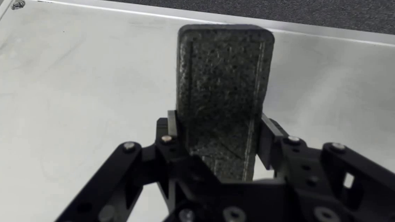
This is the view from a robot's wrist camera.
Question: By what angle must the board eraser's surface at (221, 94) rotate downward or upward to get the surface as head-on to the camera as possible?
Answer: Turn it up by 17 deg

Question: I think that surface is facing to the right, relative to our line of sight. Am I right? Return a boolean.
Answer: True

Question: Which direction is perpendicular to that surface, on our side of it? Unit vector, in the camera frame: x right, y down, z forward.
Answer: [0.12, 0.35, -0.93]

